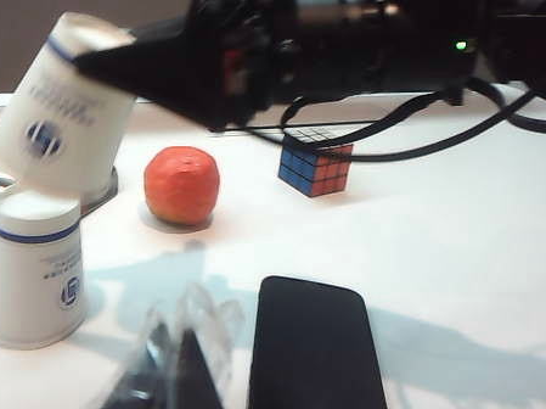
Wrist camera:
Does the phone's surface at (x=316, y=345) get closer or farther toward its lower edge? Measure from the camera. Closer.
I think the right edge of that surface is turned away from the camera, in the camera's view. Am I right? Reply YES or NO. YES
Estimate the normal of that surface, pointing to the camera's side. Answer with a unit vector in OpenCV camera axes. [0.17, -0.88, -0.44]
